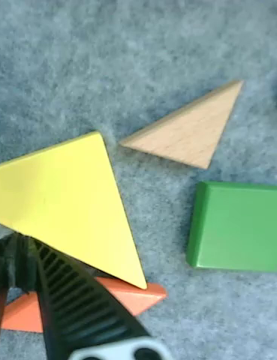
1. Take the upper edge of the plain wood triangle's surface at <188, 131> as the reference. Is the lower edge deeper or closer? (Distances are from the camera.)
deeper
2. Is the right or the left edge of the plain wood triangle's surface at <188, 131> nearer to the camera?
the left edge
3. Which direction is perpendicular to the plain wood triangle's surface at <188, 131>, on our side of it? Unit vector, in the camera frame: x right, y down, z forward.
x=0.29, y=0.27, z=-0.92
